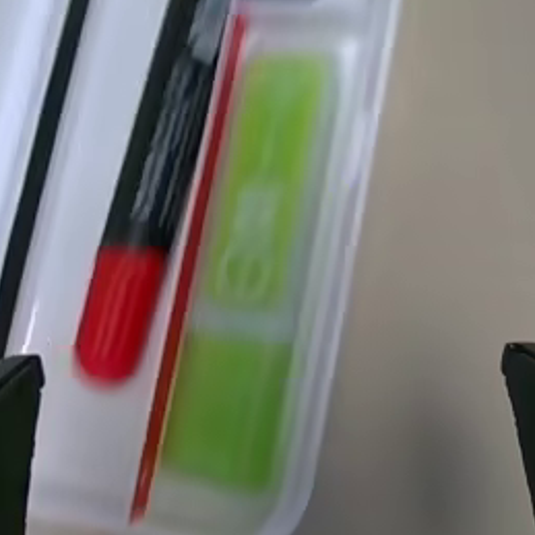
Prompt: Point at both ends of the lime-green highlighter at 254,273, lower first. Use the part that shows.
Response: 214,486 and 295,49

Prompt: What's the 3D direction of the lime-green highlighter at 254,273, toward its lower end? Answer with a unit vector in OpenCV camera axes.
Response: x=-0.17, y=0.96, z=-0.24

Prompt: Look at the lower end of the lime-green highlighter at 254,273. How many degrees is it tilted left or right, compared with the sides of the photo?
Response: left by 11°

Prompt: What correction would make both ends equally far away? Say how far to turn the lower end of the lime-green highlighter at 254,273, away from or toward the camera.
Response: turn it away from the camera by 14°

